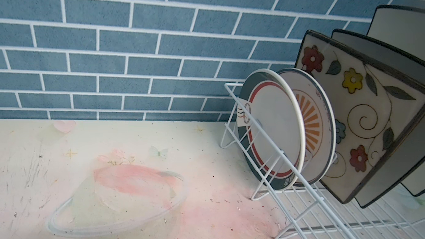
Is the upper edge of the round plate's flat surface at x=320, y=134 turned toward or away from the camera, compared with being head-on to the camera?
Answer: toward the camera
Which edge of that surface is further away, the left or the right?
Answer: the left edge
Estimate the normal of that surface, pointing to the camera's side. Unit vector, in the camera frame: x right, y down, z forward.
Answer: x=-0.74, y=0.19, z=-0.65
